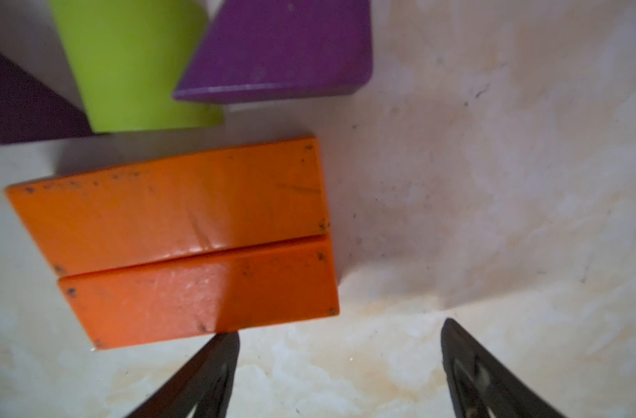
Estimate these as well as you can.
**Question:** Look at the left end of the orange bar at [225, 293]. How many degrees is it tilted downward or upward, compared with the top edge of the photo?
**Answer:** Downward by 9 deg

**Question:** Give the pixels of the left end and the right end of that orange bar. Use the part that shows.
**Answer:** [52, 322] and [335, 275]

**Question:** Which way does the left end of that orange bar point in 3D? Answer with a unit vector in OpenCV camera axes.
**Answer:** x=-0.99, y=0.15, z=0.05

